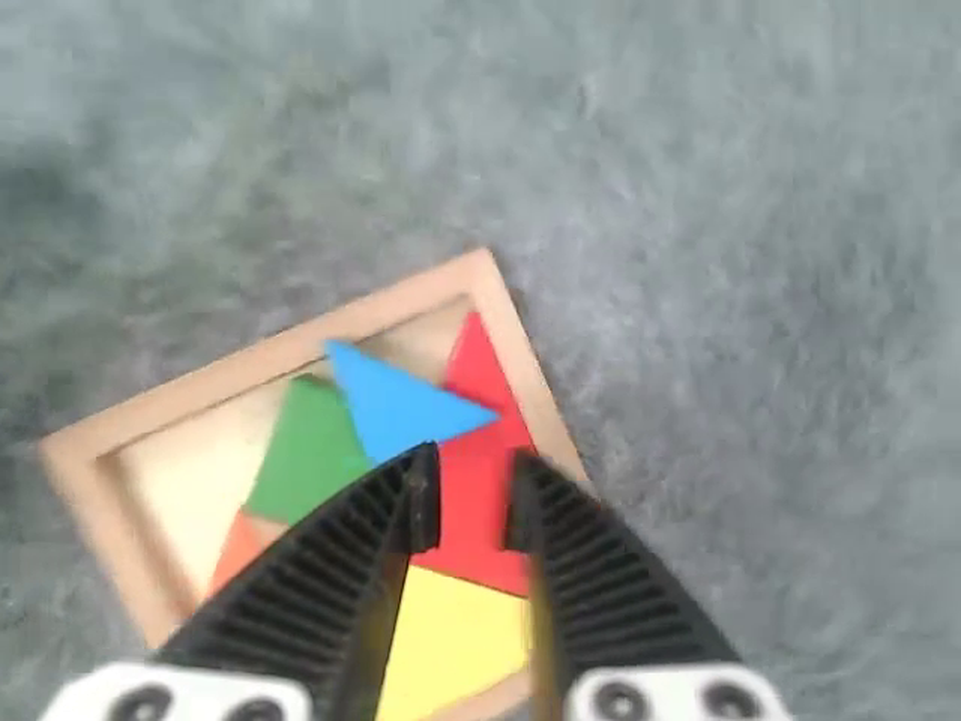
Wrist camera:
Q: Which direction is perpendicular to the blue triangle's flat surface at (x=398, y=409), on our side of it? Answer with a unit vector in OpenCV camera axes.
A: x=0.08, y=0.05, z=-1.00
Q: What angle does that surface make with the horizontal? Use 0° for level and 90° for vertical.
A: 5°.
